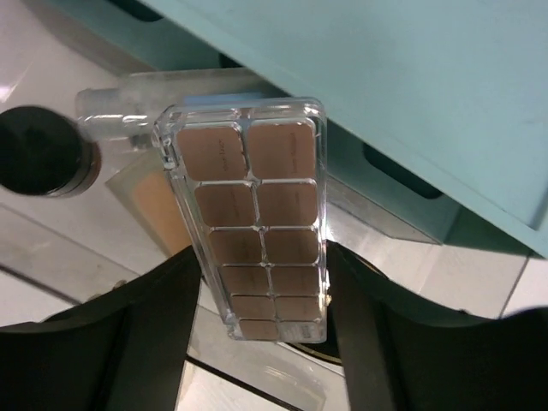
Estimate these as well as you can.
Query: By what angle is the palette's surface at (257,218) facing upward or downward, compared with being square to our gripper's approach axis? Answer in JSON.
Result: {"direction": "up", "degrees": 12}
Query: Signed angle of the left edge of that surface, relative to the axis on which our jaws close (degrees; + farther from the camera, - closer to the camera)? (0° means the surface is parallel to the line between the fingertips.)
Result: 4
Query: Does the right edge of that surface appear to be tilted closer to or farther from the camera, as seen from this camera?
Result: closer
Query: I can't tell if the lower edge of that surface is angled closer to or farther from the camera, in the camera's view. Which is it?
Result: farther
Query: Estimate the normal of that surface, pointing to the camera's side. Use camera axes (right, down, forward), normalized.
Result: [-0.08, 0.62, -0.78]
